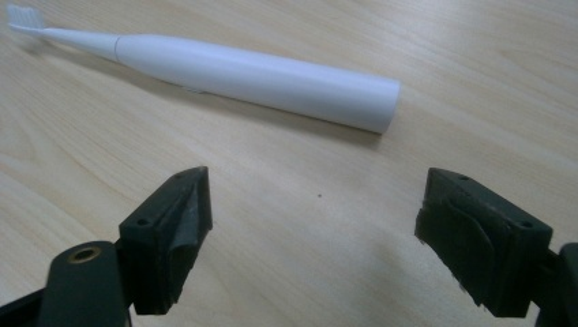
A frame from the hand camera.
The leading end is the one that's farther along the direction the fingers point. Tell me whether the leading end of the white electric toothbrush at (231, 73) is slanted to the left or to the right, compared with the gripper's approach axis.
Left.
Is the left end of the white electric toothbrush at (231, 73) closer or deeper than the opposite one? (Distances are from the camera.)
Deeper.
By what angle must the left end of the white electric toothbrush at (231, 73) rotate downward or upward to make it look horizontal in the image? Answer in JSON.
{"turn": "down", "degrees": 12}
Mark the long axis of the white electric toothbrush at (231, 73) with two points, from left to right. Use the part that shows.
(9, 25) and (395, 109)
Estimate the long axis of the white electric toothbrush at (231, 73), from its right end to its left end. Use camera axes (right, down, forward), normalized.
x=-0.95, y=-0.26, z=0.19
